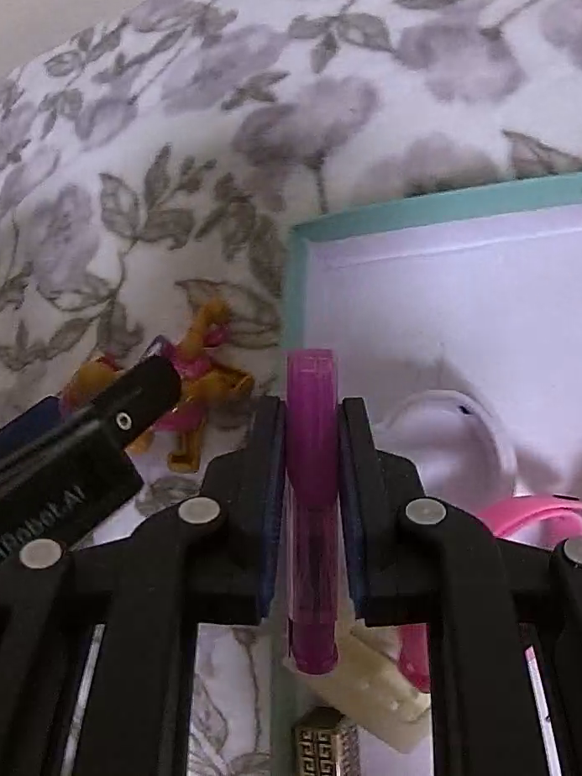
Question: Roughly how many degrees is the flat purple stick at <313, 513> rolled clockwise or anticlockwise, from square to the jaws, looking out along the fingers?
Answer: 0°

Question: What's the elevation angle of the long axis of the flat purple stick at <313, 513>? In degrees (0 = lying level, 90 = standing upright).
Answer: 13°

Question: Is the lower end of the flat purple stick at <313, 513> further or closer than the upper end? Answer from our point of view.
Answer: further

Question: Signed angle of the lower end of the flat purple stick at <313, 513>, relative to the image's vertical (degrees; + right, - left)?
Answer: 0

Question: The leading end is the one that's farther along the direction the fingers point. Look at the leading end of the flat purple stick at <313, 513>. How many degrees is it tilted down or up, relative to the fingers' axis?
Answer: 67° up

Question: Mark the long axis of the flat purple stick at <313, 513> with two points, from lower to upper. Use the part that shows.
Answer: <313, 675> and <312, 348>

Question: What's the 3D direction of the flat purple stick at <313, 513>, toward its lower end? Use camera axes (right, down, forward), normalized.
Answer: [0.00, 1.00, 0.08]

